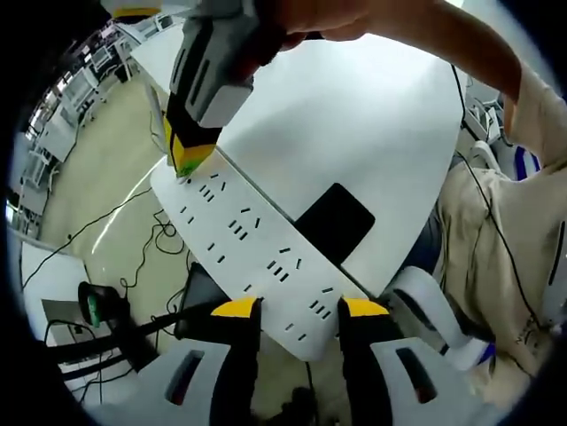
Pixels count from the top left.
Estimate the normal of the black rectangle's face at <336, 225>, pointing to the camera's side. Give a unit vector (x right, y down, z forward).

[-0.01, -0.26, -0.97]

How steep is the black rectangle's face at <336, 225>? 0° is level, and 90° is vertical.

1°

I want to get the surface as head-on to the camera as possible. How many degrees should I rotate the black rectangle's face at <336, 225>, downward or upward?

turn it 12° downward

